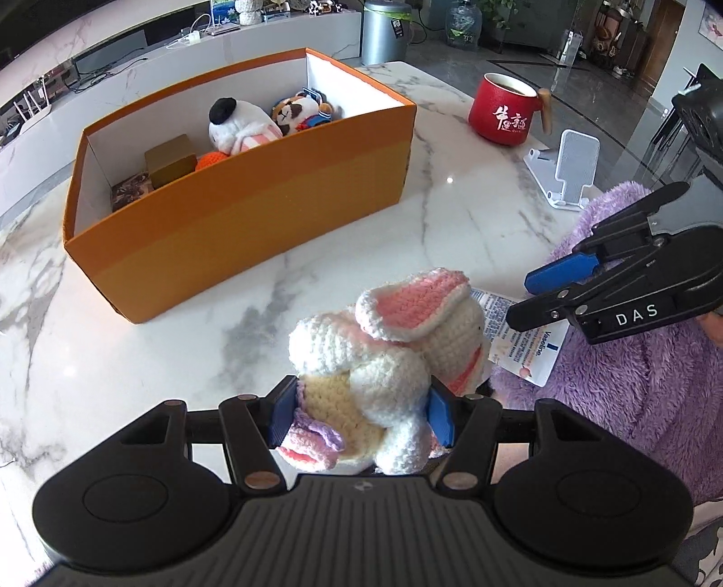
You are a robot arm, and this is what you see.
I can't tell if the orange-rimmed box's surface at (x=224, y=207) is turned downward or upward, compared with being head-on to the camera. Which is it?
down
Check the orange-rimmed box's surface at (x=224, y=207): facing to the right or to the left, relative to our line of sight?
right
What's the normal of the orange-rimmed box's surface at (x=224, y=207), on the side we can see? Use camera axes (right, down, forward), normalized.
x=0.54, y=0.72, z=-0.44
